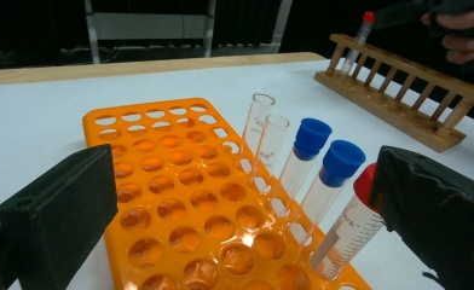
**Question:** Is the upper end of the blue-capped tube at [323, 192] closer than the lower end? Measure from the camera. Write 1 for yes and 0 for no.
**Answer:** 1

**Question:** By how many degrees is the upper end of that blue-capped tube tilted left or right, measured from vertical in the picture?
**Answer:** 32° right

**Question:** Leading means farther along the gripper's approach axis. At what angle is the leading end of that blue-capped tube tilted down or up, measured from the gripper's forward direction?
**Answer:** 65° down

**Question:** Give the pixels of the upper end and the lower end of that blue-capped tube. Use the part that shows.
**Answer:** [353, 144] and [294, 239]

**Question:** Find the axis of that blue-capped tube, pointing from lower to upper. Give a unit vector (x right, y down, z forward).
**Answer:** x=0.16, y=-0.74, z=-0.65

